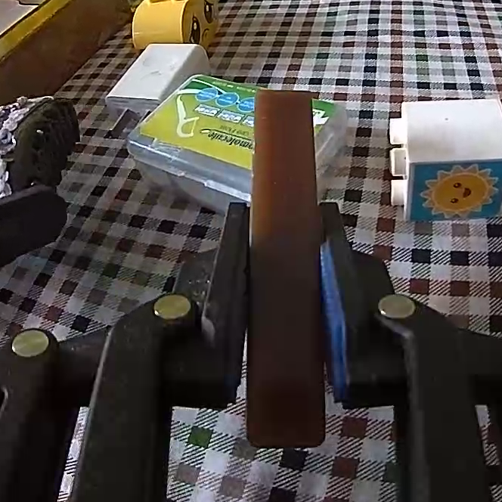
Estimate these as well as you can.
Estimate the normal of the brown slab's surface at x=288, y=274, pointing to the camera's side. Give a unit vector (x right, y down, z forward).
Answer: (-0.06, -0.33, -0.94)
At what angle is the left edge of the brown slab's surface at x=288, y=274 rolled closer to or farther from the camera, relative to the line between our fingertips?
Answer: farther from the camera by 1 deg
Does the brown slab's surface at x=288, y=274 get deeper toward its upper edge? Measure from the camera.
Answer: yes
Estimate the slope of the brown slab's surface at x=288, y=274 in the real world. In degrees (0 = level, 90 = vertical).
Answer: 16 deg
